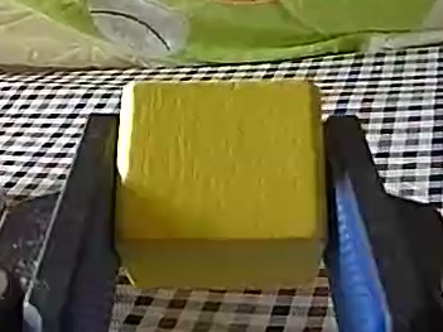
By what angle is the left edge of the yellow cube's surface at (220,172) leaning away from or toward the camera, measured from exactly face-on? Away by 2 degrees
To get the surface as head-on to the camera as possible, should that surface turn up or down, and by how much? Turn it down by 20 degrees
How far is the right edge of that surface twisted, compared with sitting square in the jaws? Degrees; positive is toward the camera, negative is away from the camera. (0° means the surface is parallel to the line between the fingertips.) 3
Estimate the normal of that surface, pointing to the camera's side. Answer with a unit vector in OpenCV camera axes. (-0.03, -0.35, -0.93)
